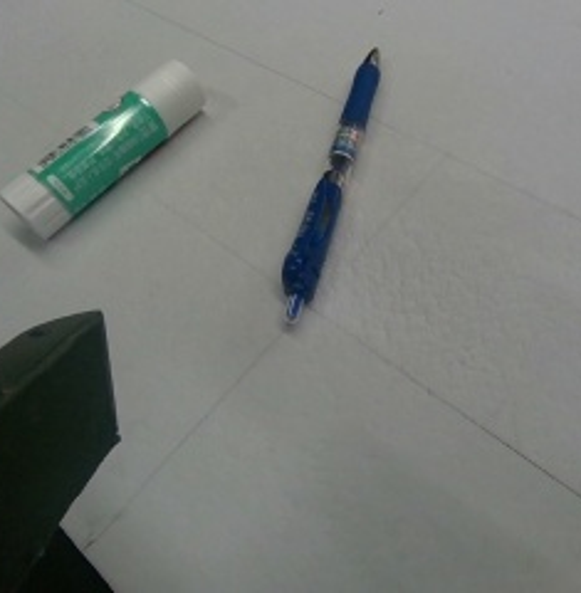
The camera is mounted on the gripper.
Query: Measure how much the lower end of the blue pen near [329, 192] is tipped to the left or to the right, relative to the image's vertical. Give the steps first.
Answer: Ends: lower [284, 321]; upper [378, 51]
Result: 19 degrees left
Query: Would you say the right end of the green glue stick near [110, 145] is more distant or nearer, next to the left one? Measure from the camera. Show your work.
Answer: Ends: right [194, 76]; left [21, 218]
Axis, left to right (right, down, forward): x=0.64, y=-0.71, z=0.30
Result: More distant
